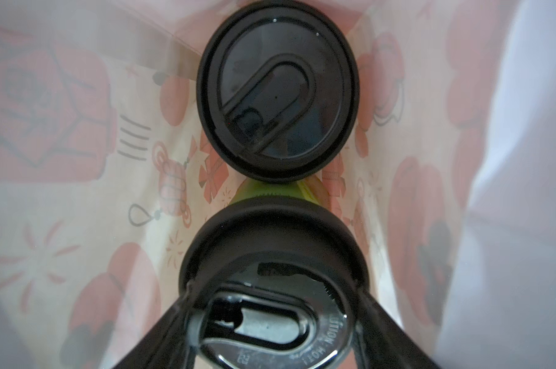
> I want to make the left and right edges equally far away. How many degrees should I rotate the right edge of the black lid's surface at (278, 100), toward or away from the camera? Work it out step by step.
Normal (right, down, forward): x=-0.02, y=0.29, z=-0.96
Result: Turn it away from the camera by 1°.
